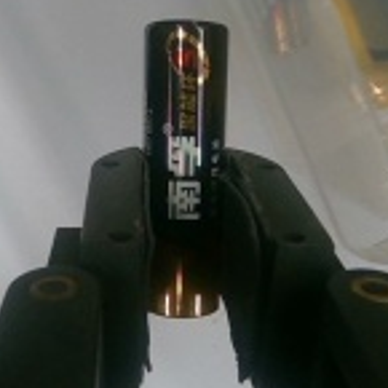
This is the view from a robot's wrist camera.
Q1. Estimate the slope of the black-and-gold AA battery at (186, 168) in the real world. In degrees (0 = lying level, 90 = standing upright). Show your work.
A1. Ends: upper (188, 20); lower (183, 315)
Axis, lower to upper (right, down, forward): x=0.02, y=-0.99, z=-0.15
Up: x=0.24, y=0.20, z=-0.95
Result: 3°

